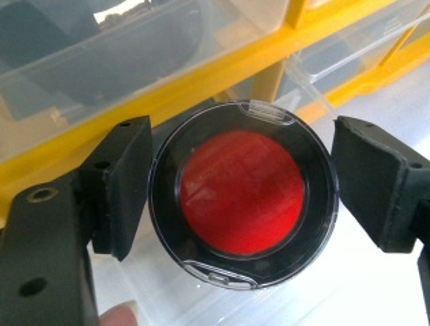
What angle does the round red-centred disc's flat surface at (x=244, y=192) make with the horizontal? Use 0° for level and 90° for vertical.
13°.
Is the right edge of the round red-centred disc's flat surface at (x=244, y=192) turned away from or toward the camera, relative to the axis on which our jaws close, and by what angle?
Away from the camera by 1°.
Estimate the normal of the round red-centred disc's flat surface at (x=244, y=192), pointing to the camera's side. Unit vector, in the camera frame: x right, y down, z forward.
(-0.01, -0.16, -0.99)
